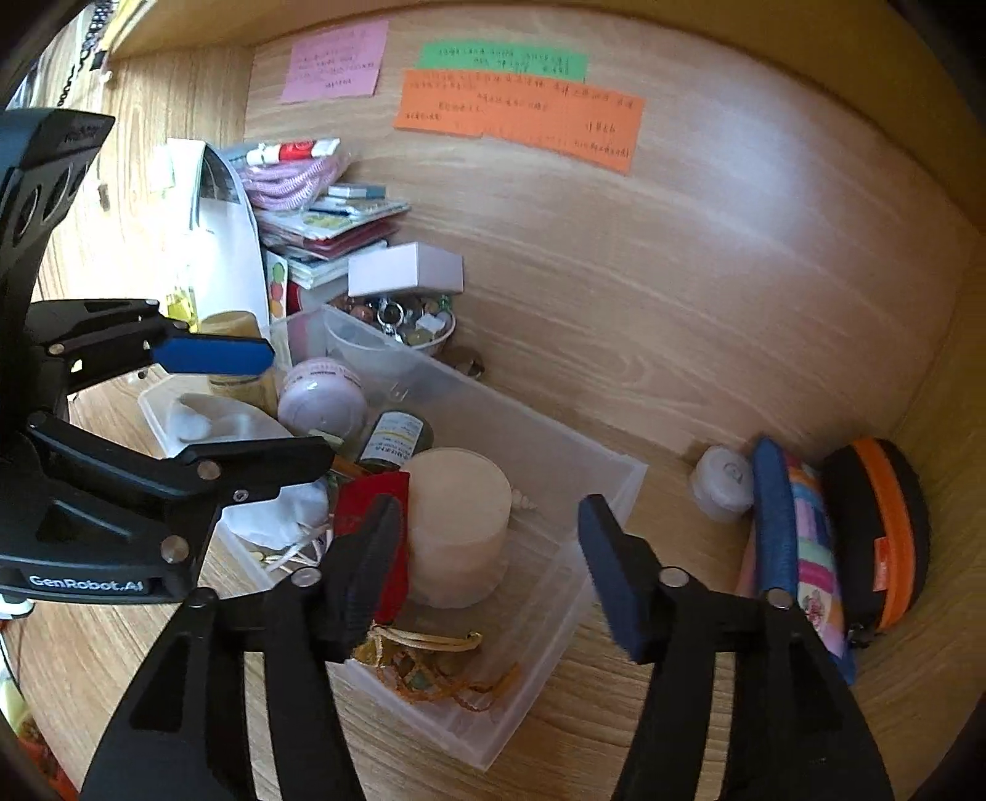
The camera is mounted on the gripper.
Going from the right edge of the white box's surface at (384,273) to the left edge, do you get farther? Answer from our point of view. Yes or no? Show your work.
Normal (right, down, forward): x=-0.40, y=0.26, z=-0.88
Result: yes
